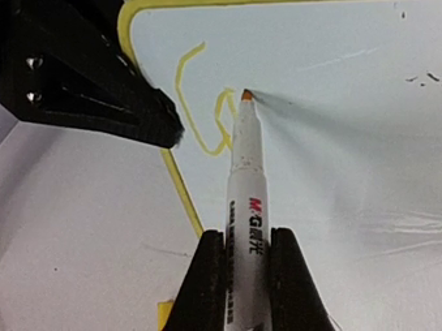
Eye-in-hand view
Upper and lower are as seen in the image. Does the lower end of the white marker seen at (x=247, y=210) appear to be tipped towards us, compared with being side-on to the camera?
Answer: Yes
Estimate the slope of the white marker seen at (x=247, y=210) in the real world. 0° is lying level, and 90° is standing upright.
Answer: 15°
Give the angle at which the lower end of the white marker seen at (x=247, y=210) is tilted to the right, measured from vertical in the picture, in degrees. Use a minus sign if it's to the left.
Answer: 0
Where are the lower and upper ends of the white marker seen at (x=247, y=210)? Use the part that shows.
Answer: (x=247, y=330) and (x=247, y=90)
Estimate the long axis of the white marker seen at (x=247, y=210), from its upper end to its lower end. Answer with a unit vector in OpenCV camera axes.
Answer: [-0.05, 0.69, -0.72]
